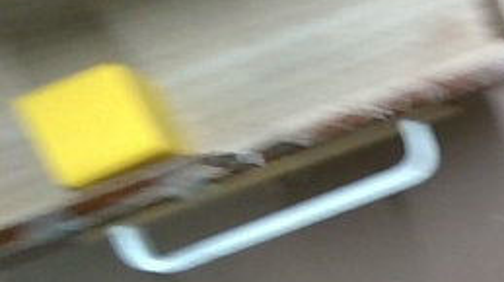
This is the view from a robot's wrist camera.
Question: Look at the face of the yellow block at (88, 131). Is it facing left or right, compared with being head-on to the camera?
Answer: left

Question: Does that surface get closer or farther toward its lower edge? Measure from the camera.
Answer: closer

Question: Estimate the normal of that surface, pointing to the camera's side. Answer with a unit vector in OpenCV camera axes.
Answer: x=-0.24, y=-0.13, z=-0.96

